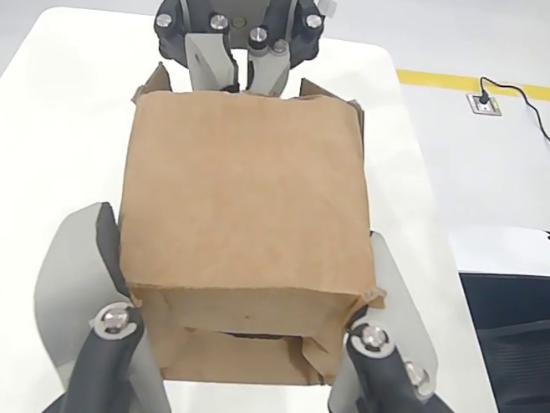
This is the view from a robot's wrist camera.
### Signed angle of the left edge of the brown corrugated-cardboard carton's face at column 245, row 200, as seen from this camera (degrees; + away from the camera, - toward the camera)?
-1

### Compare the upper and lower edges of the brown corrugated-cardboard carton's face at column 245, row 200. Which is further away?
The upper edge.

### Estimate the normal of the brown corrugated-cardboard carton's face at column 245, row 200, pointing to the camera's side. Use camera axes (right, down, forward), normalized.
(0.08, -0.62, -0.78)

